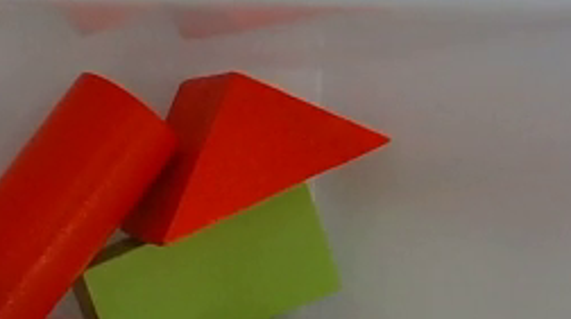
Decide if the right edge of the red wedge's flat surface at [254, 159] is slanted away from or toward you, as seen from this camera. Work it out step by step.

Normal (right, down, forward): x=0.49, y=0.05, z=-0.87
Result: away

